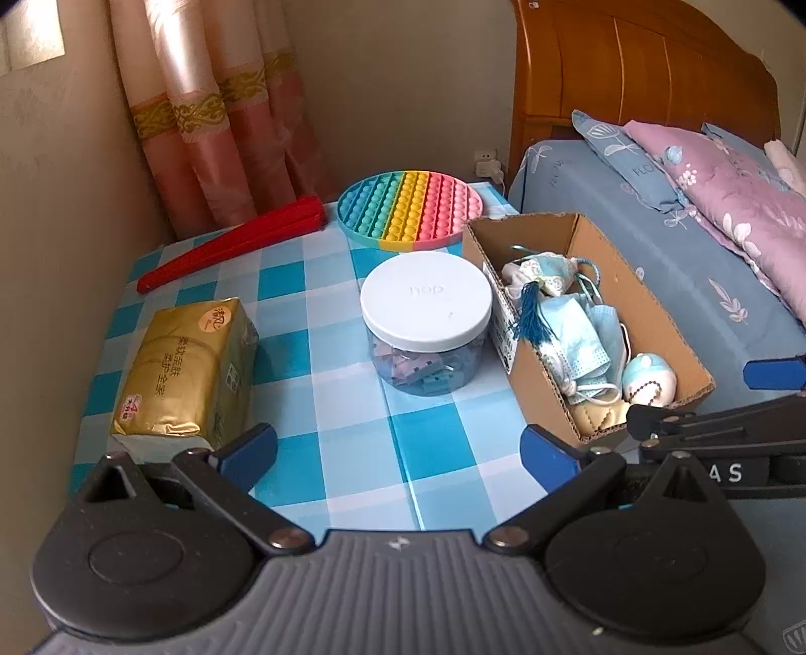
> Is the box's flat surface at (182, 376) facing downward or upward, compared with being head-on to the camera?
upward
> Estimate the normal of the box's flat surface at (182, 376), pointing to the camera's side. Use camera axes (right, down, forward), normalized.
x=-0.02, y=-0.66, z=-0.75
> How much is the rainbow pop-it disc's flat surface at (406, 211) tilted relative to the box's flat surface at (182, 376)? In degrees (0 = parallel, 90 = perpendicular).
1°
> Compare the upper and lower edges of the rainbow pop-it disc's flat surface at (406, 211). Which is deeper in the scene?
the upper edge
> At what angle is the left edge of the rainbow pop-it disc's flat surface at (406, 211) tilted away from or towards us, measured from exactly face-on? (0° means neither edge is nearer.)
4° away from us
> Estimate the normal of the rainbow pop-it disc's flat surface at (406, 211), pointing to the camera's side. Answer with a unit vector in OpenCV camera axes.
x=-0.04, y=-0.66, z=-0.75
